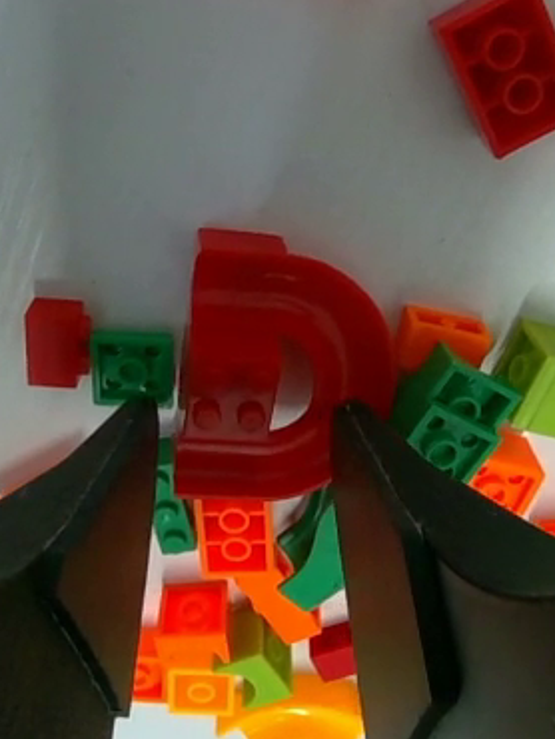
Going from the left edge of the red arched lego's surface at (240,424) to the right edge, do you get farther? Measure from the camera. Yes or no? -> Yes.
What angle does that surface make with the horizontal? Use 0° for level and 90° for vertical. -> 19°.
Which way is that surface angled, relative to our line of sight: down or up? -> Down.
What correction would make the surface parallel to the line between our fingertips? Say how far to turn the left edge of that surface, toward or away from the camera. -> Turn it 12° away from the camera.
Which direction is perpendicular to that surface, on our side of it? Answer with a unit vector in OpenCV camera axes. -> x=0.25, y=0.30, z=-0.92
